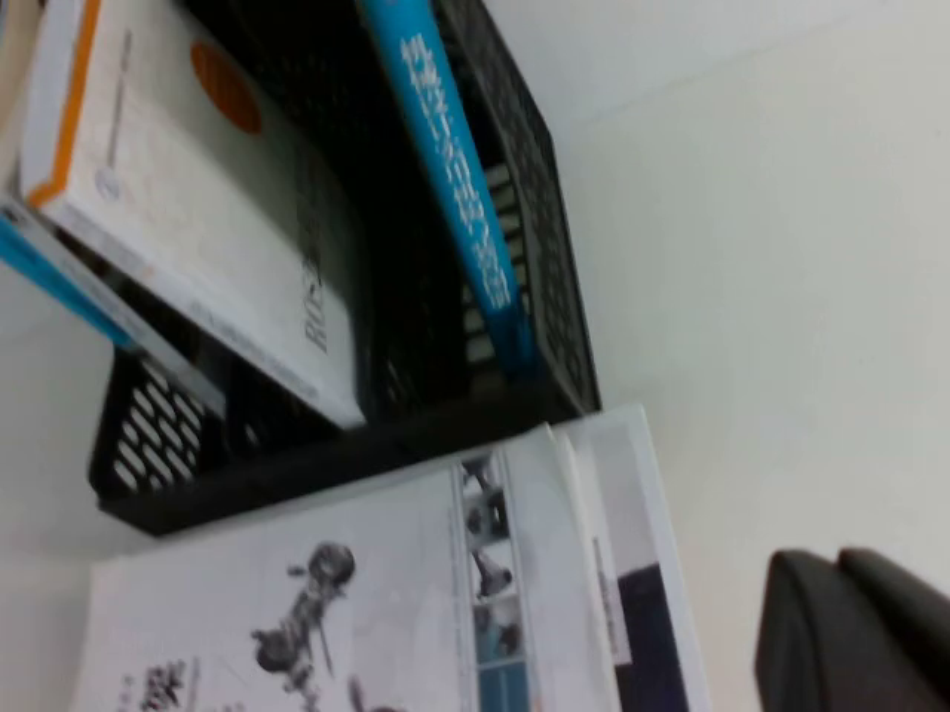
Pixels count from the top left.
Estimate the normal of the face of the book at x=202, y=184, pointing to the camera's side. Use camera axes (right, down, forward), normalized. [0.88, -0.33, -0.34]
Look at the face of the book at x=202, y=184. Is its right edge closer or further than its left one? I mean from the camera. Further
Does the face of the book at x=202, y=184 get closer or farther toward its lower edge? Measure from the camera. Closer
